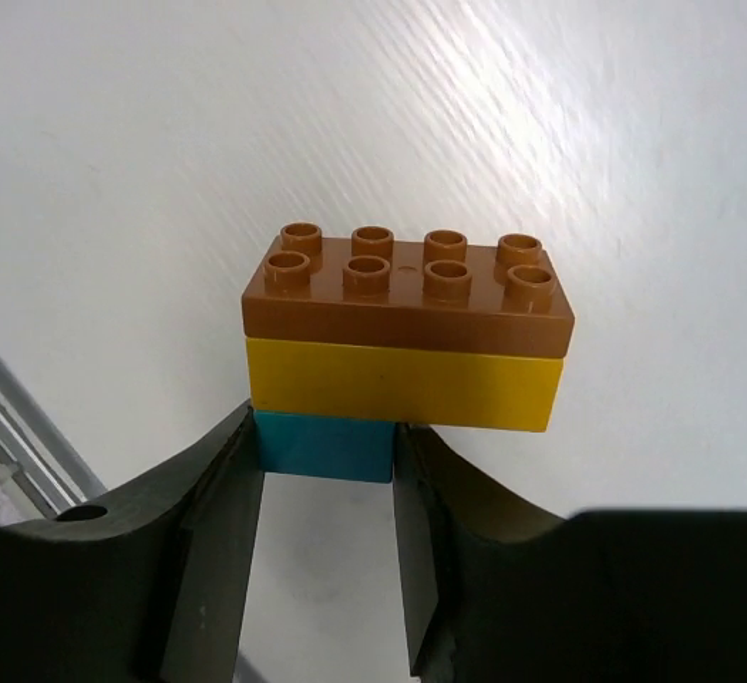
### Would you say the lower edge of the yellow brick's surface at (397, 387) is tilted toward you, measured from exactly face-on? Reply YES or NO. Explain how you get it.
Normal (right, down, forward): (-0.06, 0.53, -0.85)
Result: NO

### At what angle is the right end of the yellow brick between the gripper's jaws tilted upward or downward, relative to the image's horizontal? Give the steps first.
Ends: right (560, 399); left (243, 373)
Result: downward by 5 degrees

